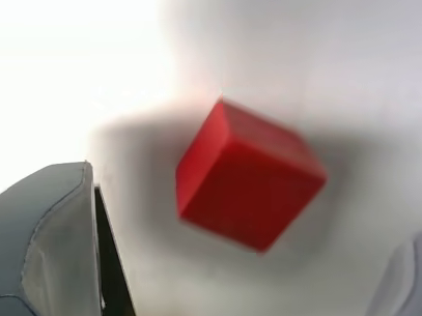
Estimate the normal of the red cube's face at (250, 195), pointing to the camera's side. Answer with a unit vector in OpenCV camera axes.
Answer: (0.08, 0.45, -0.89)
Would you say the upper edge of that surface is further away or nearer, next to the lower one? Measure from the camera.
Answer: Nearer
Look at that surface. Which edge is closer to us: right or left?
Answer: The left edge
